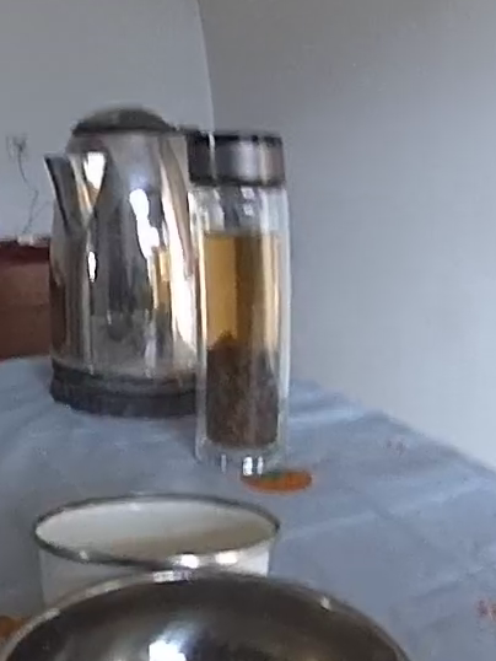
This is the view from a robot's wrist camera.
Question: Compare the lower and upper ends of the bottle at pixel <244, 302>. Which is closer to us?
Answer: the upper end

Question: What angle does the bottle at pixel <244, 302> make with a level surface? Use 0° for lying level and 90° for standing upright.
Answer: 89 degrees

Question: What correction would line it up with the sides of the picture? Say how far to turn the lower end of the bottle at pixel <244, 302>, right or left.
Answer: turn it 1 degree left

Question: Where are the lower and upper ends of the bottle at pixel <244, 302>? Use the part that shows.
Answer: <240, 474> and <235, 131>

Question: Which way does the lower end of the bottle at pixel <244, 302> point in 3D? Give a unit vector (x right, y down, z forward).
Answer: (-0.03, 0.98, 0.19)

